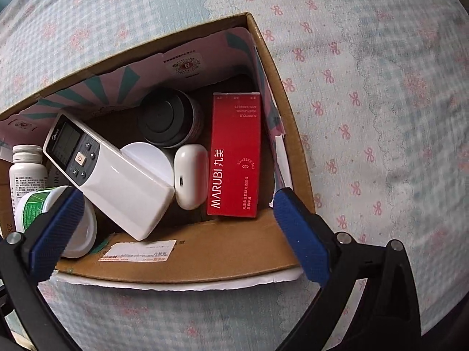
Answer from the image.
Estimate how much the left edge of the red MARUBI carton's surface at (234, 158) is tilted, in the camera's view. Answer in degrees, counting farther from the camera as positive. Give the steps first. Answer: Normal (right, down, forward): [-0.03, 0.06, -1.00]
Result: 2
